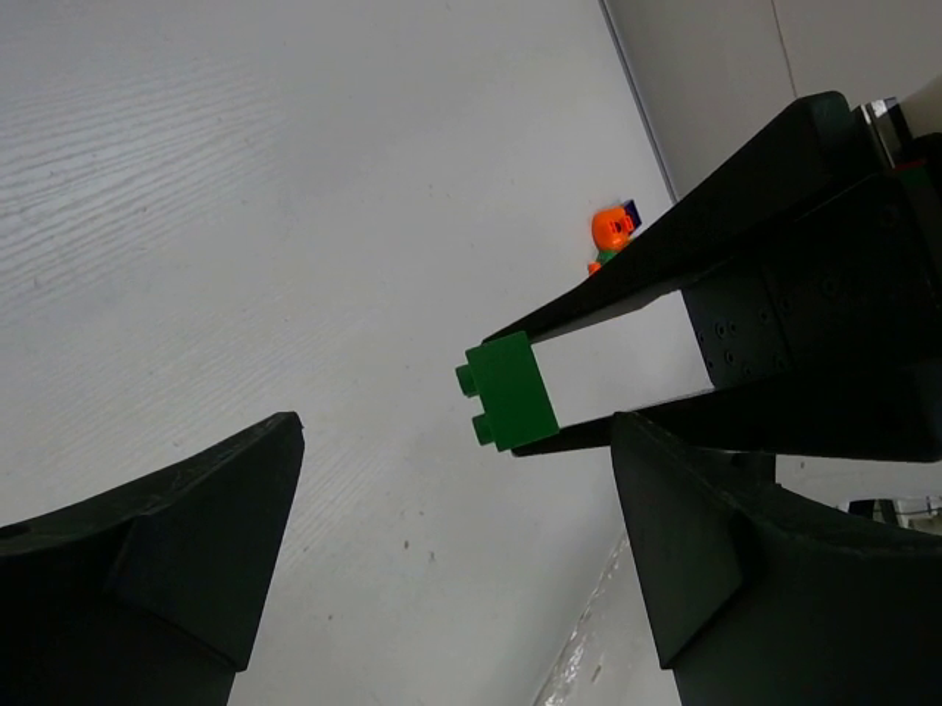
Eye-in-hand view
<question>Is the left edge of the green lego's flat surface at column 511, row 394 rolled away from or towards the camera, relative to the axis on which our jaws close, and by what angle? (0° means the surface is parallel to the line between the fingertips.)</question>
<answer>away by 1°</answer>
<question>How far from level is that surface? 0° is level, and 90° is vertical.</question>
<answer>46°</answer>
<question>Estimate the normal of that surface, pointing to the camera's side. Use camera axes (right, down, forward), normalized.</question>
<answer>x=-0.03, y=-0.10, z=-0.99</answer>
